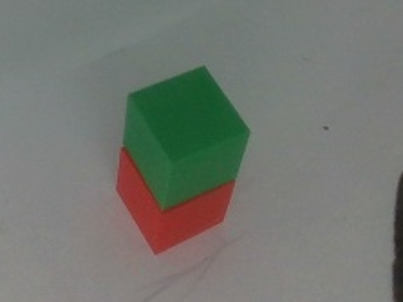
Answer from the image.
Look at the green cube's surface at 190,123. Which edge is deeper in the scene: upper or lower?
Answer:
Upper
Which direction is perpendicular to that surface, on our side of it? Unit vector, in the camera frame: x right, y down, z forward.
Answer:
[0.08, -0.56, -0.83]
